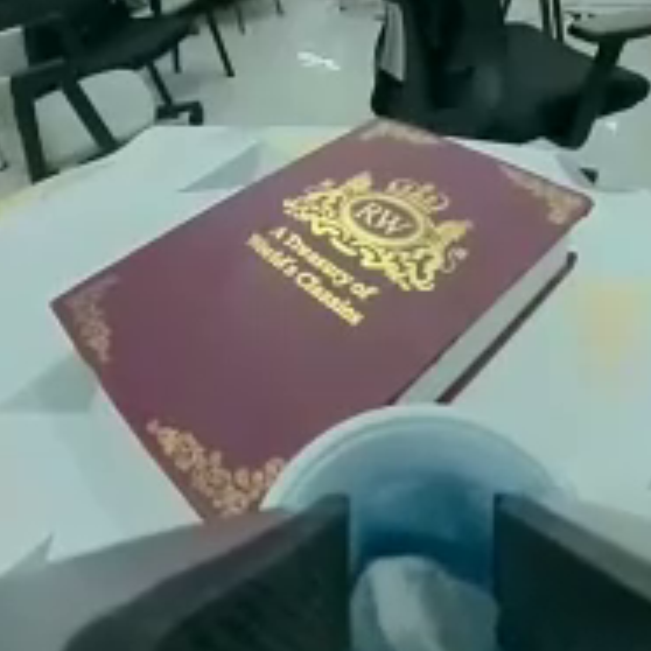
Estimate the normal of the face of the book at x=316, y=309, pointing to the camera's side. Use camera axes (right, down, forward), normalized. (-0.13, -0.65, -0.75)
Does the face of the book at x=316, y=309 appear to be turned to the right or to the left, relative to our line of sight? left
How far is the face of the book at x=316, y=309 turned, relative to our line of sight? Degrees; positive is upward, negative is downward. 43
